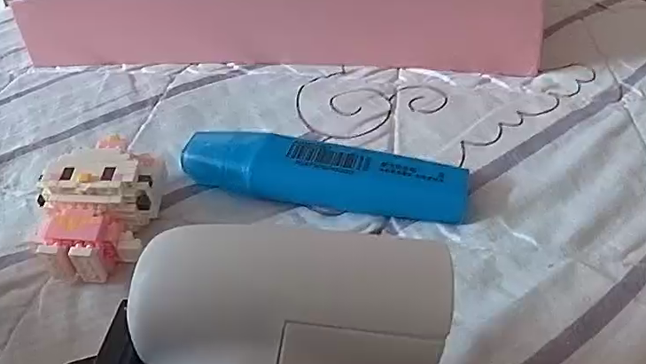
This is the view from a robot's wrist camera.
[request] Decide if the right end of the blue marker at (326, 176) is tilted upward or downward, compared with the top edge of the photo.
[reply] Down
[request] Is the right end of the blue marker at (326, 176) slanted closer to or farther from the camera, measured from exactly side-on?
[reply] Closer
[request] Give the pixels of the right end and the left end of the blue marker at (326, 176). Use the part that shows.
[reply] (470, 201) and (180, 152)
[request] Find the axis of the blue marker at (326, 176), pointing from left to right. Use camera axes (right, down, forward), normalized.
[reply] [0.97, 0.16, -0.20]
